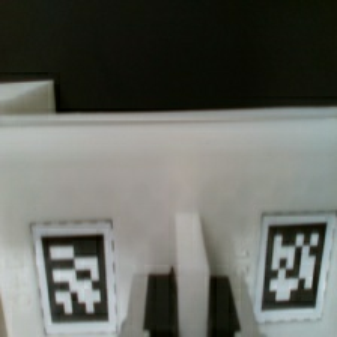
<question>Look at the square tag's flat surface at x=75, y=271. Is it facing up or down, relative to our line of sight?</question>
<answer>Down.</answer>
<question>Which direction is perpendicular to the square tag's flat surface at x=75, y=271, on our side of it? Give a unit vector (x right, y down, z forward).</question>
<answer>x=0.02, y=0.35, z=-0.94</answer>
